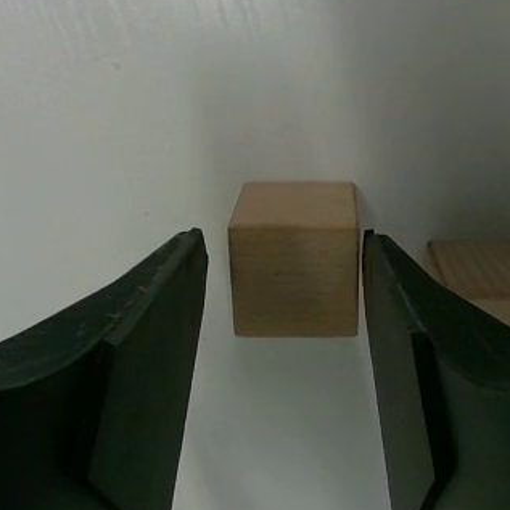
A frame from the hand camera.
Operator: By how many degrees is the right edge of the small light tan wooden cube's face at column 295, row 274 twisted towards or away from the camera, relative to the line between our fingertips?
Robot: 2° towards
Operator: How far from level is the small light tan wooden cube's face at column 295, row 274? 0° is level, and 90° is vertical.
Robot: 1°
